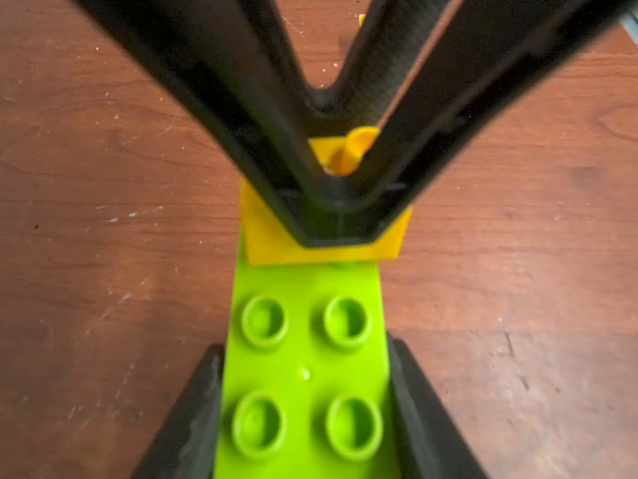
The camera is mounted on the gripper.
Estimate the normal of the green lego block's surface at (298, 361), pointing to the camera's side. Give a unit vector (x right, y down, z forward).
[-0.01, -0.37, -0.93]

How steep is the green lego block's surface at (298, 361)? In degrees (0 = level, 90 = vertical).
3 degrees.

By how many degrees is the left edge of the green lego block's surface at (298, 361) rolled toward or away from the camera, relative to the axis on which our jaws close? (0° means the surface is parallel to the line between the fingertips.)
2 degrees away.

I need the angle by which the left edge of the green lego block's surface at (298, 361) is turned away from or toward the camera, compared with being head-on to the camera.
3 degrees away.

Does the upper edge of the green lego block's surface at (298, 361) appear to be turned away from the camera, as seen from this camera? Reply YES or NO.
YES

